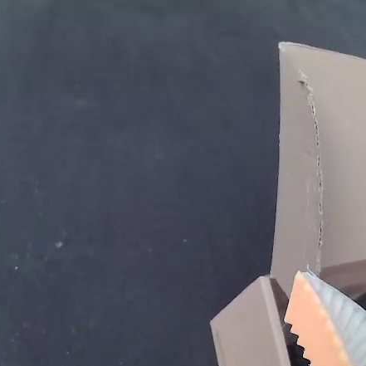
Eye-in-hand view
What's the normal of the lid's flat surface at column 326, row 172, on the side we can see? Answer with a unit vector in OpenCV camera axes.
x=0.37, y=0.14, z=-0.92
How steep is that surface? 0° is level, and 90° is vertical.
41 deg
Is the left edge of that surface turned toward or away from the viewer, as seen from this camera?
toward
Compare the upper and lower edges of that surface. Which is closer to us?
upper
